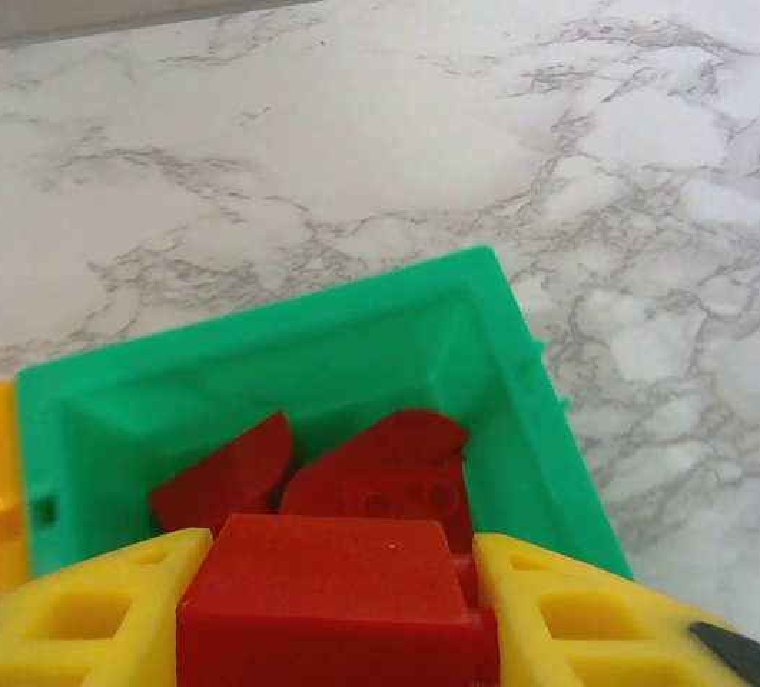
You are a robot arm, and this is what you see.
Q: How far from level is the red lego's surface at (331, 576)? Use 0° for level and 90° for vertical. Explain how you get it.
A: Normal (right, down, forward): [0.04, -0.98, -0.18]
Up: [0.01, -0.34, -0.94]
Result: 60 deg.
